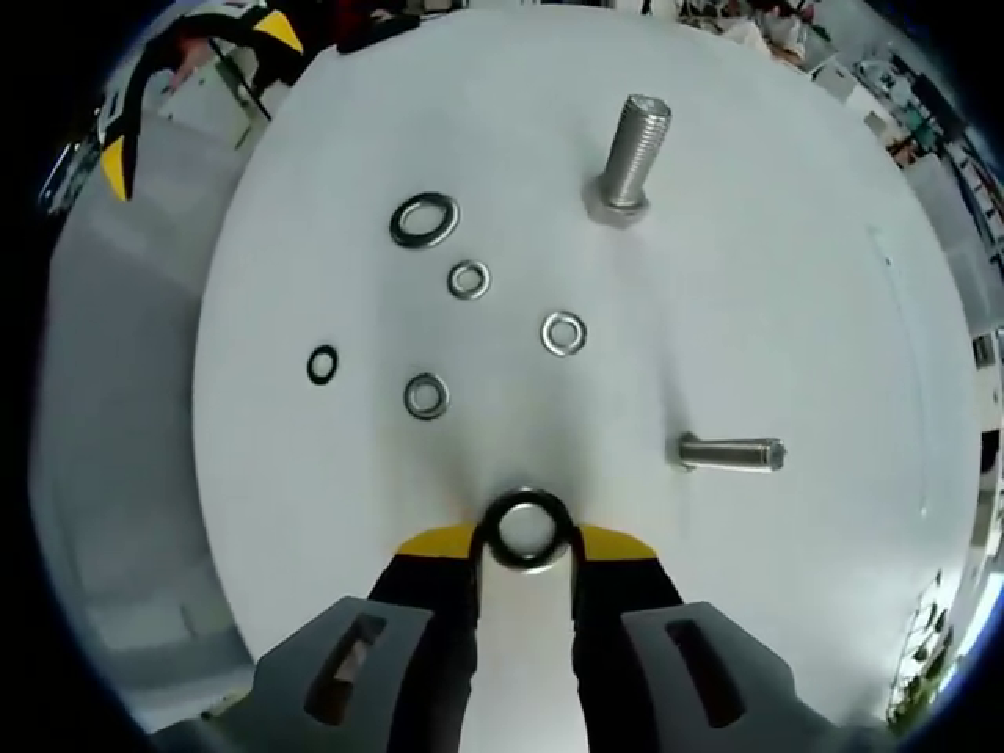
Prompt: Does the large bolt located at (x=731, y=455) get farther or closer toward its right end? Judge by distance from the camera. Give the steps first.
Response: Ends: right (x=785, y=456); left (x=677, y=452)
Axis, left to right (right, down, forward): x=-0.05, y=-0.18, z=-0.98
Result: Closer.

